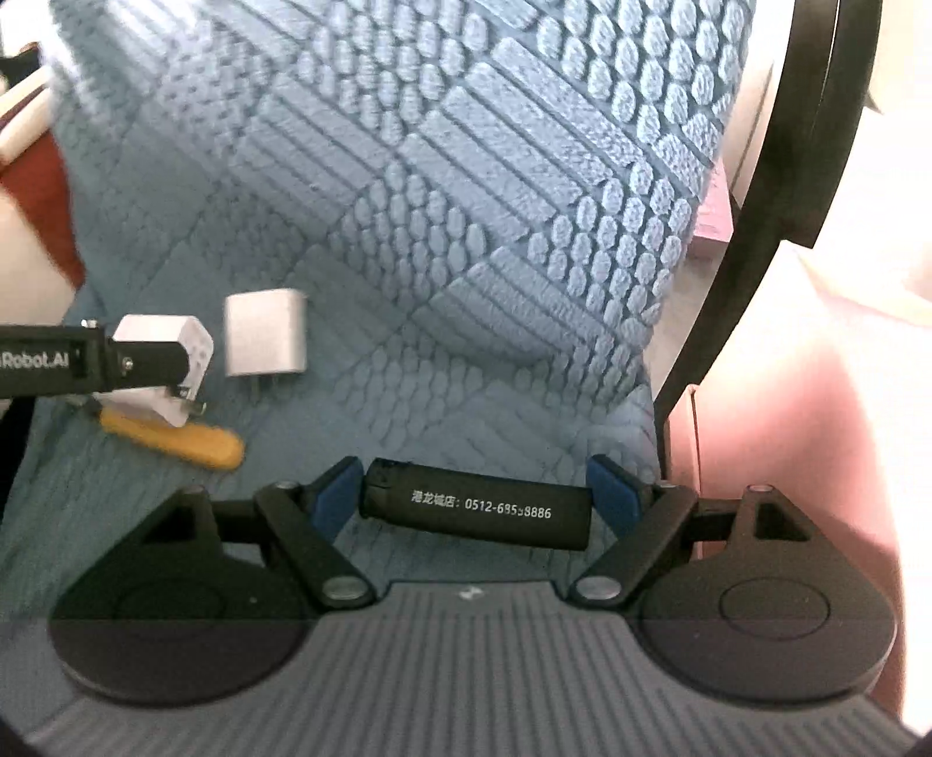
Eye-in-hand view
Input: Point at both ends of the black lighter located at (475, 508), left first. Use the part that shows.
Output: (361, 484) and (591, 525)
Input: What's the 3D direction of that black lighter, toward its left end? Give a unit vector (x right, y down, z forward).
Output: (-0.98, -0.15, 0.13)
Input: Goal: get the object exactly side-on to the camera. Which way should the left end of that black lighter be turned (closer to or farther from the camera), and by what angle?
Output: Turn it closer to the camera by 4°.
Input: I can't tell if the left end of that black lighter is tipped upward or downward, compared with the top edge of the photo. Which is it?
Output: Upward.
